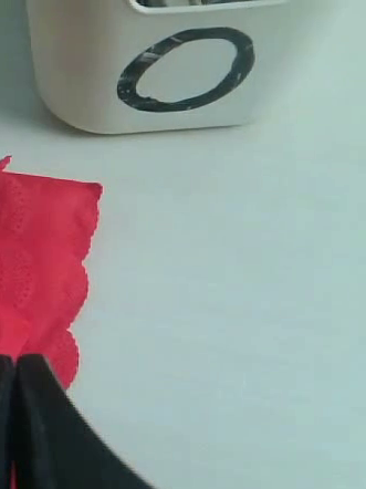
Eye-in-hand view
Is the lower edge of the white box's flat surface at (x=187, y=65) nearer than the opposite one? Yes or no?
No.

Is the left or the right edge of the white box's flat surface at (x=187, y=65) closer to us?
Left.

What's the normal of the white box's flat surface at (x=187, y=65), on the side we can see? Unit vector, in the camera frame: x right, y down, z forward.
[0.13, 0.92, -0.36]

